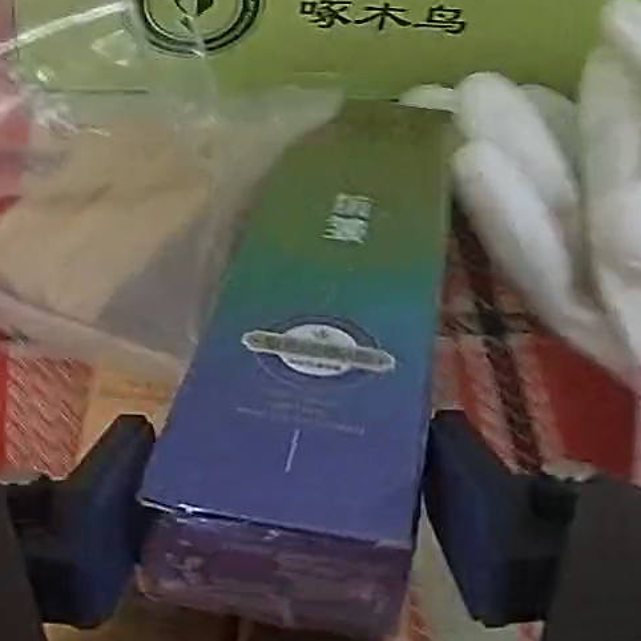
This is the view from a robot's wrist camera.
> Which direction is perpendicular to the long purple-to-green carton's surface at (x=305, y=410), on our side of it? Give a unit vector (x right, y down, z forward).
(0.09, -0.74, -0.67)
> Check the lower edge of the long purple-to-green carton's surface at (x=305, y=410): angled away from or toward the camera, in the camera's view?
toward
